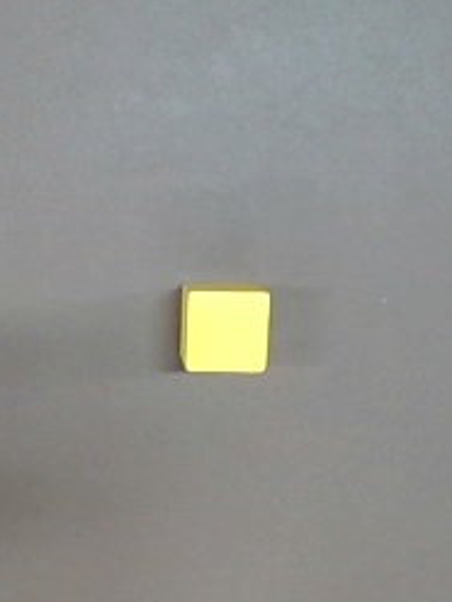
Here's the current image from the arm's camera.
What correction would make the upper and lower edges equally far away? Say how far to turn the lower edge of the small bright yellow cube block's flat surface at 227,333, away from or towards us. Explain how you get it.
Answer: Normal (right, down, forward): (0.08, 0.10, -0.99)
Result: turn it 8 degrees towards us
